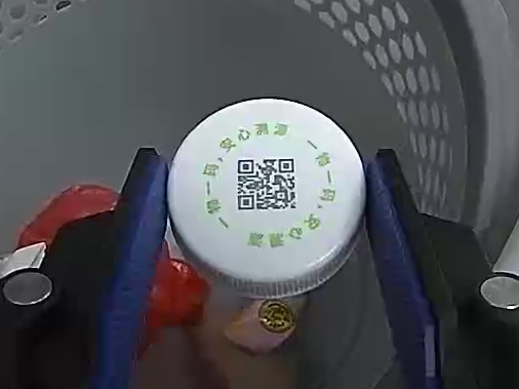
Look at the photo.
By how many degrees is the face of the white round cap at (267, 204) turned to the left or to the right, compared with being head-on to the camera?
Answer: To the left by 2°.
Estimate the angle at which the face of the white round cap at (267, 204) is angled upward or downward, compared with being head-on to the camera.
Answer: Upward by 18°.
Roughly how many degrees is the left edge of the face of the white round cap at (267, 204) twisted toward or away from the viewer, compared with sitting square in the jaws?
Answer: Away from the viewer by 2°.
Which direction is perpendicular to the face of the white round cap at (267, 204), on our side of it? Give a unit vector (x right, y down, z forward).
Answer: x=-0.04, y=-0.33, z=-0.94
